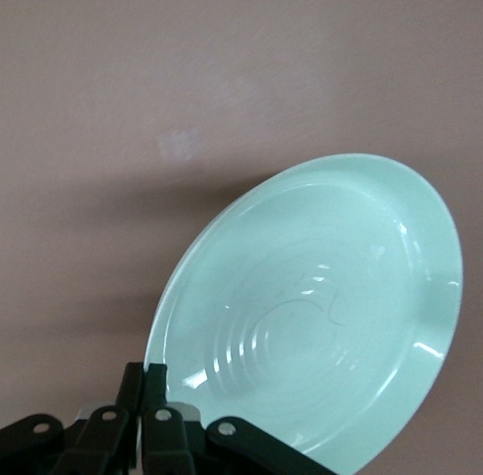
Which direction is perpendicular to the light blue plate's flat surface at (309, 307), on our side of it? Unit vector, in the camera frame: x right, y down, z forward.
[0.44, 0.31, -0.84]
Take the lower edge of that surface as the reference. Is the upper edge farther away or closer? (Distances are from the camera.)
closer
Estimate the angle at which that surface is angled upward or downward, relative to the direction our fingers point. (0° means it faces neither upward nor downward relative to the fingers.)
15° down
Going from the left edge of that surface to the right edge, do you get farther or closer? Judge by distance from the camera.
farther
